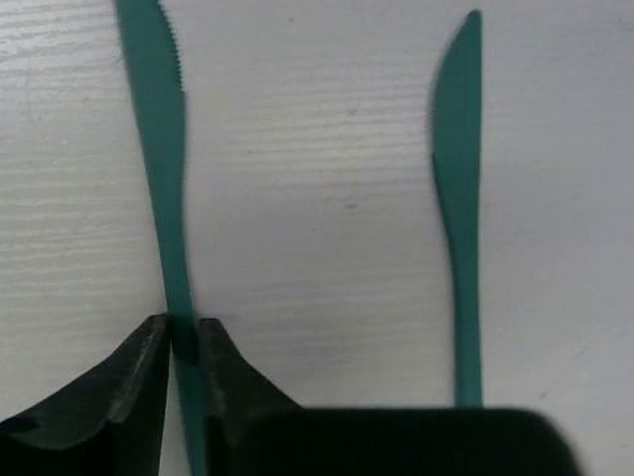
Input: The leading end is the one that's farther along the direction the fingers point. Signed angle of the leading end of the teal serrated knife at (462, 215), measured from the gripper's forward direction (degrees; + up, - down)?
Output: 53
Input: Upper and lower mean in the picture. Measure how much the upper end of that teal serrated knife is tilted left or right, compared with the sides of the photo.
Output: 3° left
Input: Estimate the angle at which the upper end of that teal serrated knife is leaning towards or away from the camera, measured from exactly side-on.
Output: 13° towards
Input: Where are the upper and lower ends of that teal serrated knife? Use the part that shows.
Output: (452, 15) and (470, 407)
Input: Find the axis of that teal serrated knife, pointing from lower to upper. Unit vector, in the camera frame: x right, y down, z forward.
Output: [-0.11, -0.97, -0.21]
